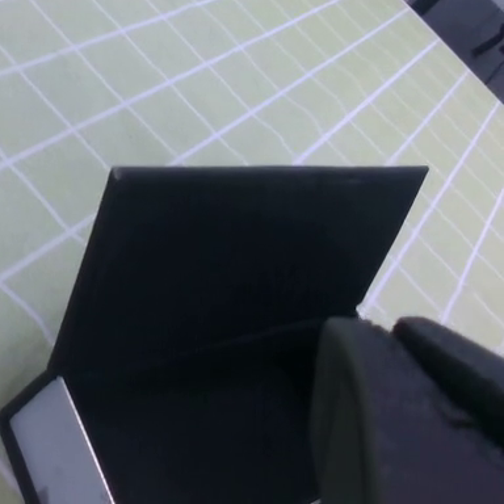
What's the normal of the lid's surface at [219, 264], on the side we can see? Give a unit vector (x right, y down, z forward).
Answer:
(0.70, 0.52, -0.49)
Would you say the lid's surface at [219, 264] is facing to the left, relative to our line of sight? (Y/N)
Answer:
N
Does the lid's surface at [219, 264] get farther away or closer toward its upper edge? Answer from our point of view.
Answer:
Closer
